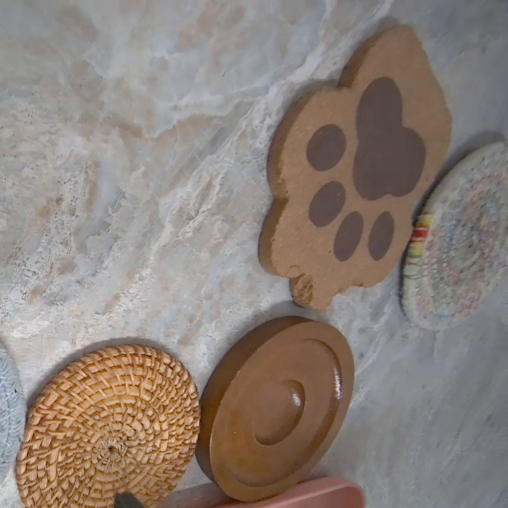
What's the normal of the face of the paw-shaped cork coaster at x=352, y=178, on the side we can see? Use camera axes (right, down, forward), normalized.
x=0.77, y=0.14, z=-0.63
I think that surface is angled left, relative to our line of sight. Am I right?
No.
